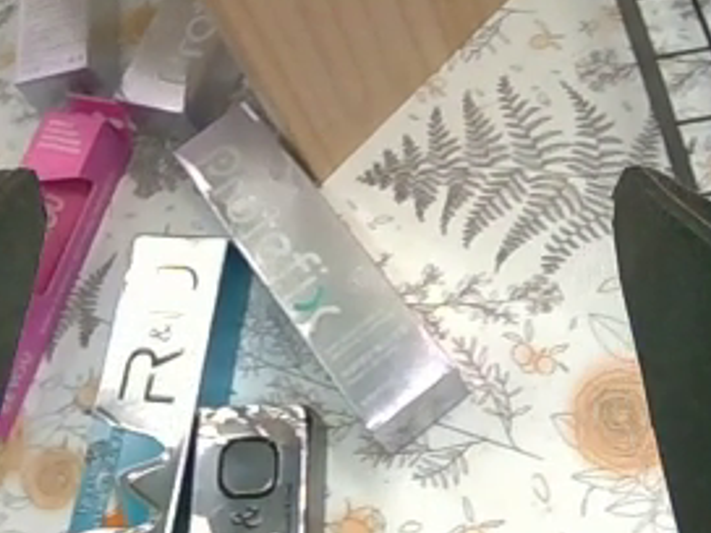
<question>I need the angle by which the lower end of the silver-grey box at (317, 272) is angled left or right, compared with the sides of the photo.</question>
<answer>36 deg right</answer>
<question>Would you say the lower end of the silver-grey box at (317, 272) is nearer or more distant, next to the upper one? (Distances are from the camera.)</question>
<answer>Nearer</answer>
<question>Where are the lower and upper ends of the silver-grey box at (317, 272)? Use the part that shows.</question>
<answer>(430, 426) and (209, 125)</answer>
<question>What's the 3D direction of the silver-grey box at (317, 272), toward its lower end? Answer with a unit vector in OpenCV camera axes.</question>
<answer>(0.55, 0.71, -0.43)</answer>
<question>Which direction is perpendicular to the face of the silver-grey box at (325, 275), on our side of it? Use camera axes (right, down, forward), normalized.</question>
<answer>(-0.25, -0.36, -0.90)</answer>
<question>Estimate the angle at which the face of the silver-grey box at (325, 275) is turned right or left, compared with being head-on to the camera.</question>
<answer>17 deg left</answer>
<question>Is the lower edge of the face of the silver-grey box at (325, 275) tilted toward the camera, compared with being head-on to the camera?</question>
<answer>Yes</answer>
